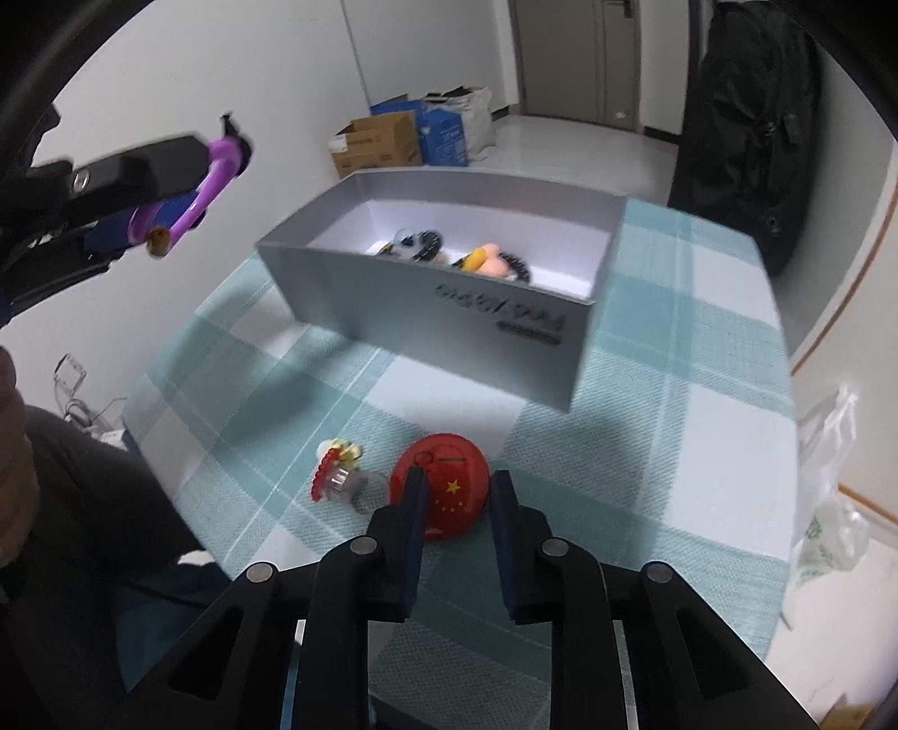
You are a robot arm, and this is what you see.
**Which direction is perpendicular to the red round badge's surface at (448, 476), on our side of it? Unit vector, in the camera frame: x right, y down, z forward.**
(-0.13, -0.63, -0.77)

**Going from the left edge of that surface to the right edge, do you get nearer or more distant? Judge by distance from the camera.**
Nearer

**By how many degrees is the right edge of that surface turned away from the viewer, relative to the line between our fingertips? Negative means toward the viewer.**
-6

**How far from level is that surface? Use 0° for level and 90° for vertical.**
1 degree

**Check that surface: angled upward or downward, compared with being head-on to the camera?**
Up

